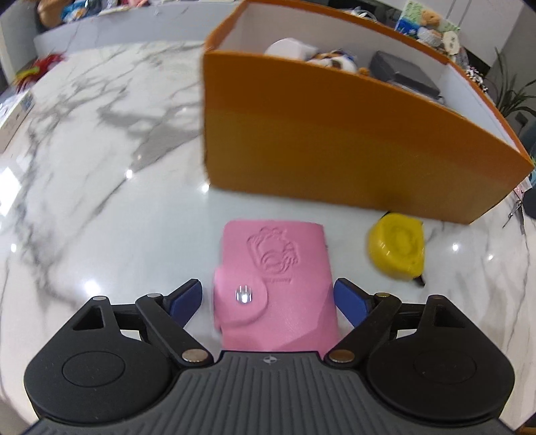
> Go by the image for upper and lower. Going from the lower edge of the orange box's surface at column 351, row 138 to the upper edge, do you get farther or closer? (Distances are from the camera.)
Closer
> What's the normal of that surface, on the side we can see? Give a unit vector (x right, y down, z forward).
x=-0.04, y=0.85, z=-0.52
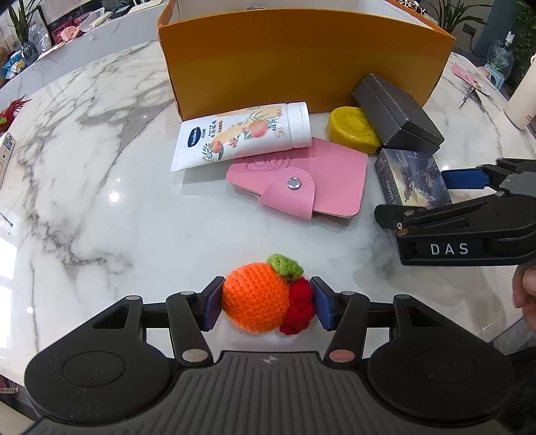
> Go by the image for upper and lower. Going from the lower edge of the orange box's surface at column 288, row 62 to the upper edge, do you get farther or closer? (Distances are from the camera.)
Closer
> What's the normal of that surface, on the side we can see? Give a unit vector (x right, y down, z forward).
x=0.24, y=0.86, z=-0.45
